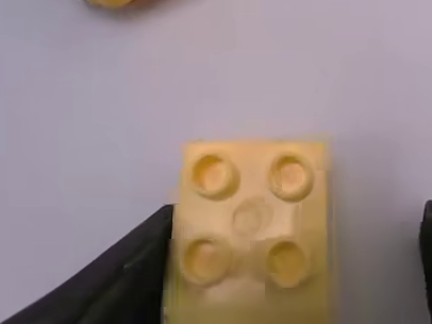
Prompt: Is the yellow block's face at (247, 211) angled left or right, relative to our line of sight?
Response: Left.

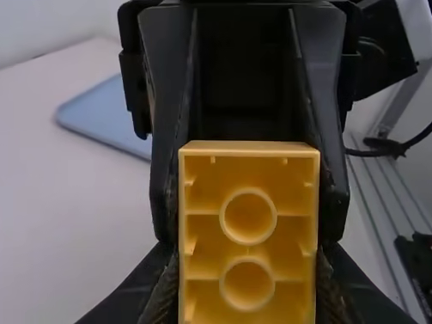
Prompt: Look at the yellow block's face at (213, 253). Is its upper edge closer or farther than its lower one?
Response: Closer.

